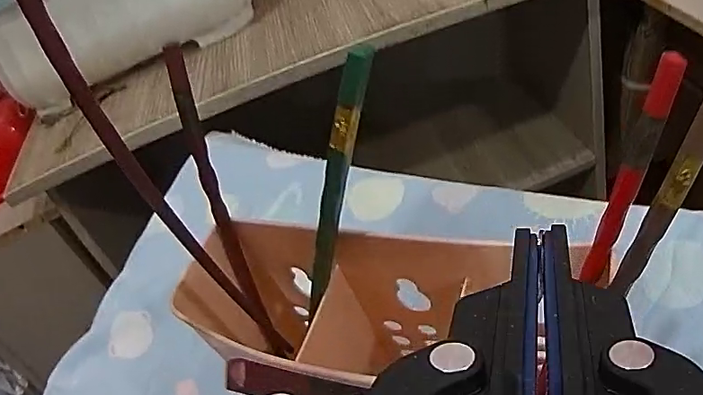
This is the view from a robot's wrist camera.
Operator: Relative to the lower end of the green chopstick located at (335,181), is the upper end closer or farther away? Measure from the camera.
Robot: closer
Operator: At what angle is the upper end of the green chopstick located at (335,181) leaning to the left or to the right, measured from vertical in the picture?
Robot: 10° right
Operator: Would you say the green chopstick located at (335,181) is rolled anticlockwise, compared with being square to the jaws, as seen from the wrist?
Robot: no
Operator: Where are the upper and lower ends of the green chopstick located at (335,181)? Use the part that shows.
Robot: (362,44) and (316,320)
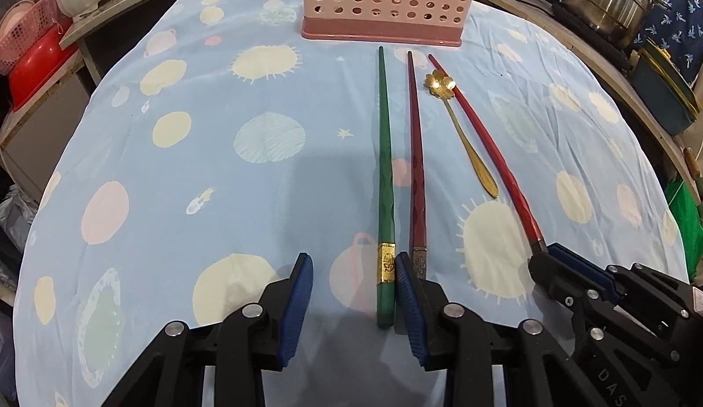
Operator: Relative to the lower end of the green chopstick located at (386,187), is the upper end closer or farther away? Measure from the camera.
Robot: farther away
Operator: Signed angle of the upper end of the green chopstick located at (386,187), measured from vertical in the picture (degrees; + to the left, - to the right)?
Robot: 1
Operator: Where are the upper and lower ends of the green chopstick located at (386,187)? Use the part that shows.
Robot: (380,46) and (385,328)
